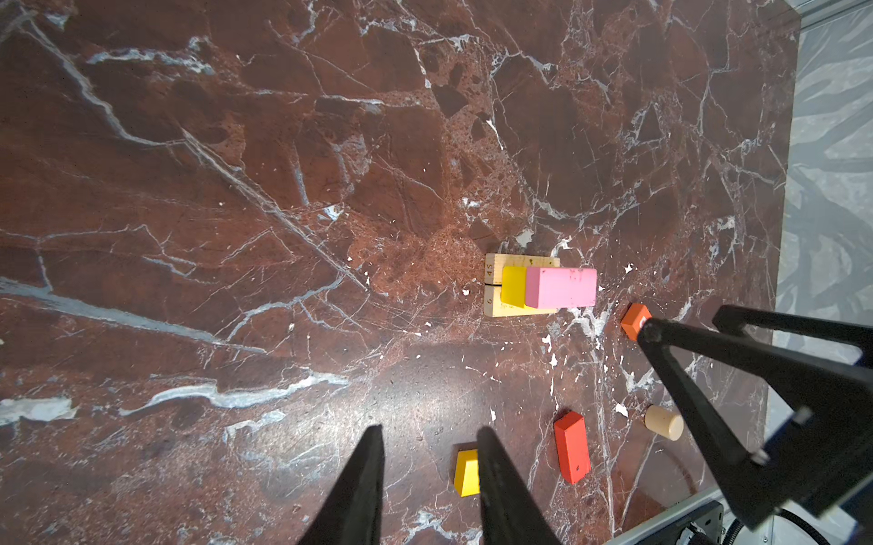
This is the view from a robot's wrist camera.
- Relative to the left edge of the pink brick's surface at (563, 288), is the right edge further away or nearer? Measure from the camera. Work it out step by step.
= Normal (right, down, forward): [0.42, 0.08, -0.90]
Result: further away
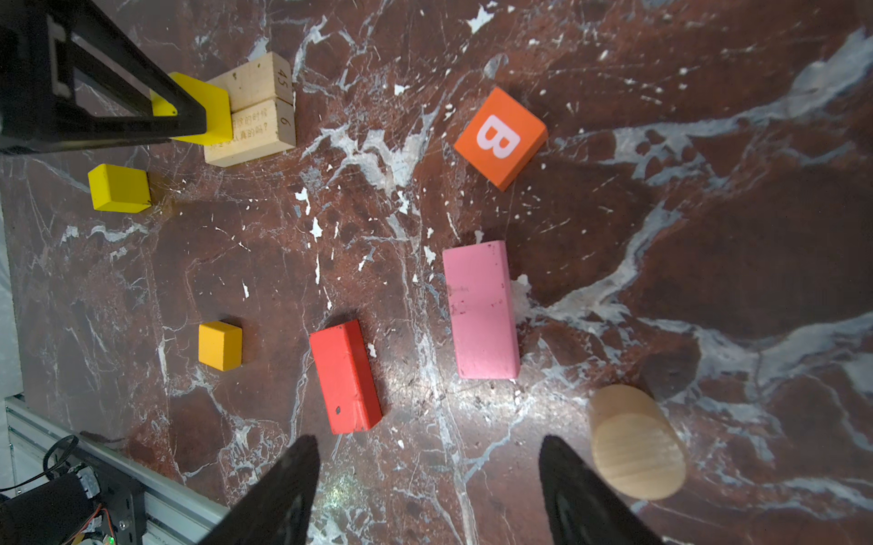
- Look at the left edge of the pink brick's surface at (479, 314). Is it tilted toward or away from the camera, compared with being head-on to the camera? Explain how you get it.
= Normal (right, down, forward): [-0.39, 0.07, -0.92]
Result: away from the camera
